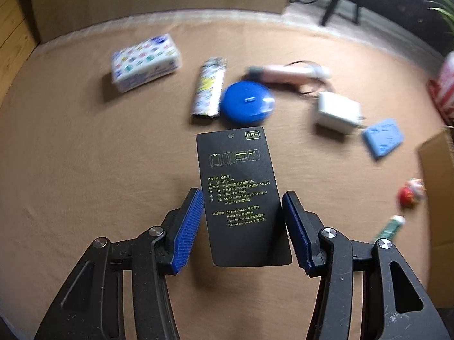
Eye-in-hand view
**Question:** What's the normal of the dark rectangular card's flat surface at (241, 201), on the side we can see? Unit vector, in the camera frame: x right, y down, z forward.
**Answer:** (-0.08, -0.25, -0.96)

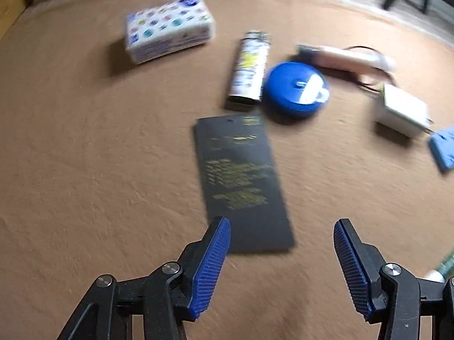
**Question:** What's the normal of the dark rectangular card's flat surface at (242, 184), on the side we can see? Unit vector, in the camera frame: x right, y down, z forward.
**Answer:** (0.01, -0.31, -0.95)

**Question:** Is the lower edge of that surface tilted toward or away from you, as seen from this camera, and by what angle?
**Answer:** Toward by 15 degrees

